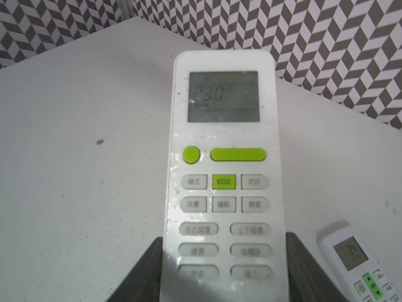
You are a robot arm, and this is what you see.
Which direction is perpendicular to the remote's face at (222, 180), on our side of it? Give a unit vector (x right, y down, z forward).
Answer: x=-0.12, y=-0.15, z=-0.98
